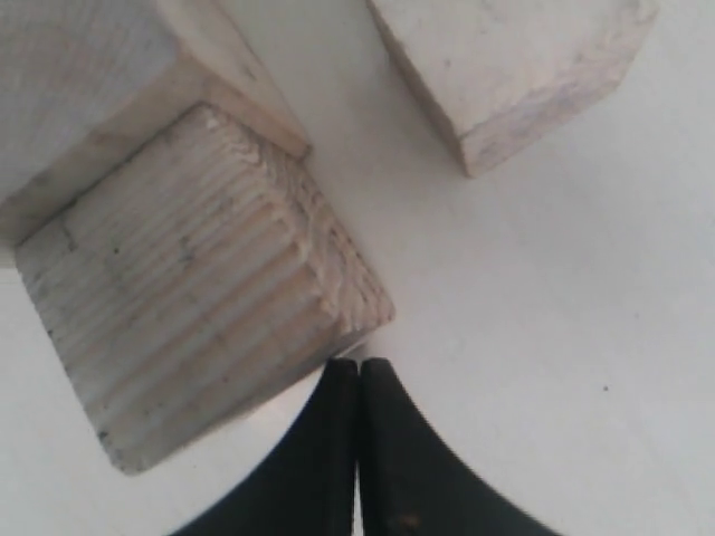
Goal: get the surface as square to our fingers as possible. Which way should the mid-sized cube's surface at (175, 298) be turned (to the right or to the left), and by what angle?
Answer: turn it 17 degrees right
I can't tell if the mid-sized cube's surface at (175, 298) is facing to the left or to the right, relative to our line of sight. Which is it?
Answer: left
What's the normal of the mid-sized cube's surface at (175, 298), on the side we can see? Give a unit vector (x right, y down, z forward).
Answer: (-0.25, -0.02, -0.97)
